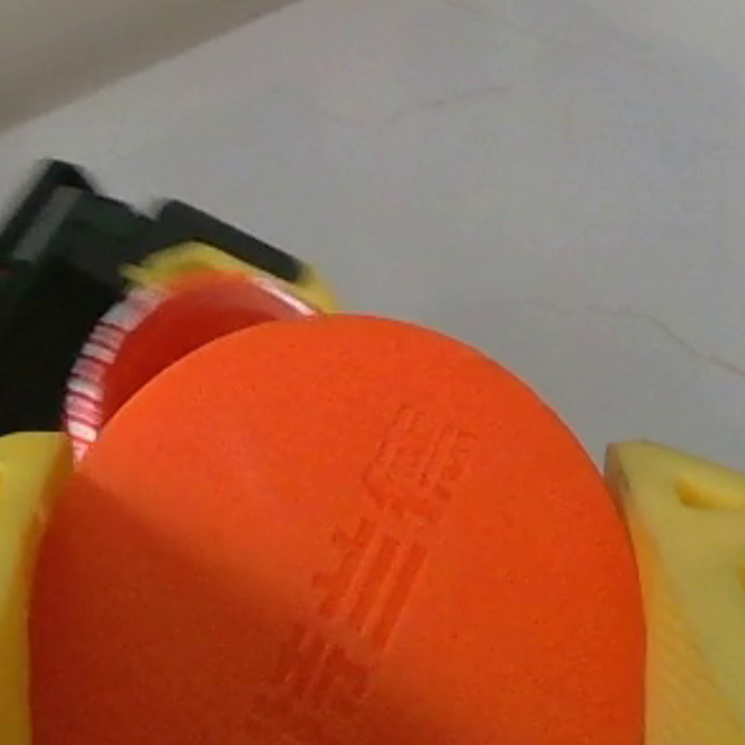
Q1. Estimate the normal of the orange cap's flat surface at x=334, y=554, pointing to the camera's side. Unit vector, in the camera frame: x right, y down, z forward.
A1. [0.07, -0.32, -0.95]

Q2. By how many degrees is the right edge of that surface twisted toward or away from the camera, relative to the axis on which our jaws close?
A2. 2° away from the camera

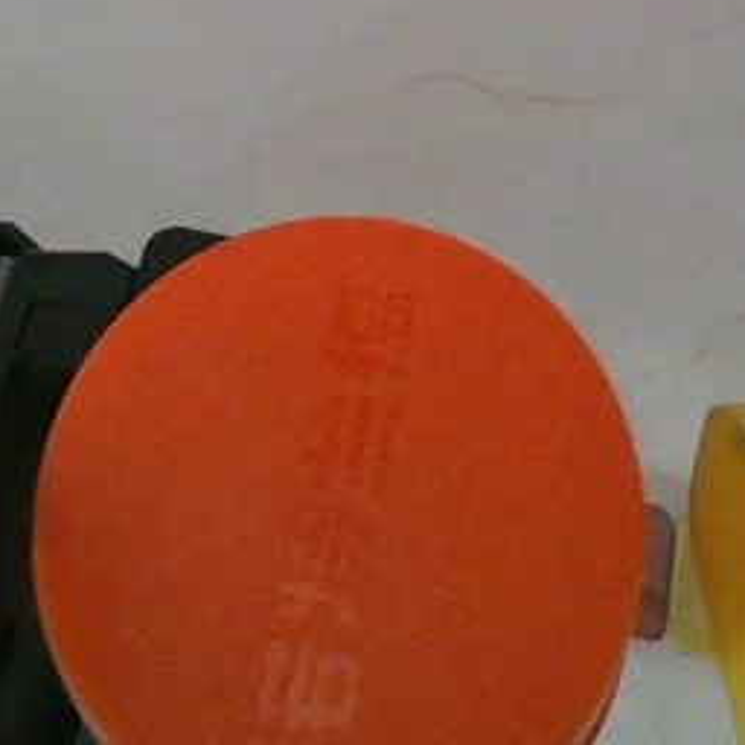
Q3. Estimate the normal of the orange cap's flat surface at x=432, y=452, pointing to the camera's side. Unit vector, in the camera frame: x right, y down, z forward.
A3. [-0.09, -0.21, -0.97]

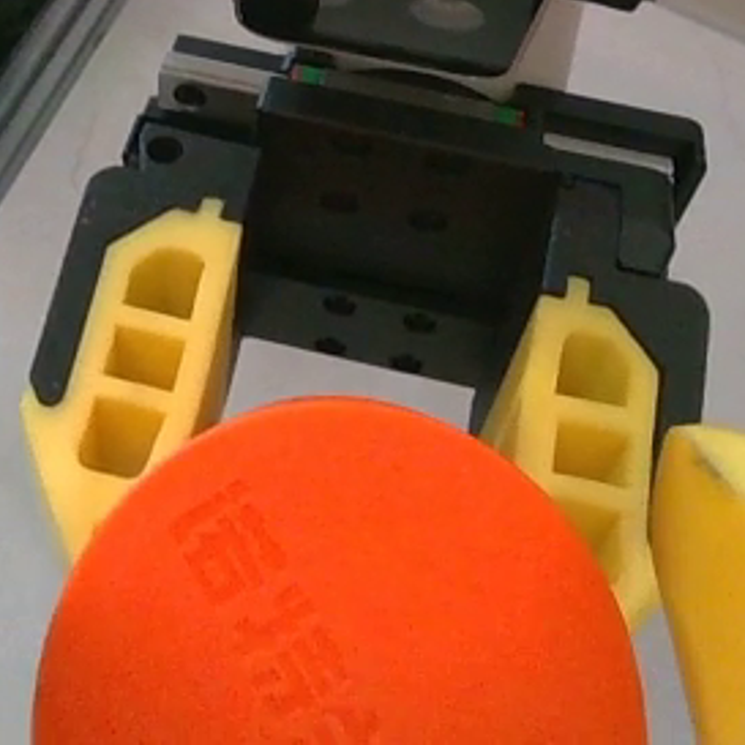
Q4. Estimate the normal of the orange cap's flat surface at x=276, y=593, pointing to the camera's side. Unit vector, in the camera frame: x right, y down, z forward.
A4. [0.01, -0.11, -0.99]

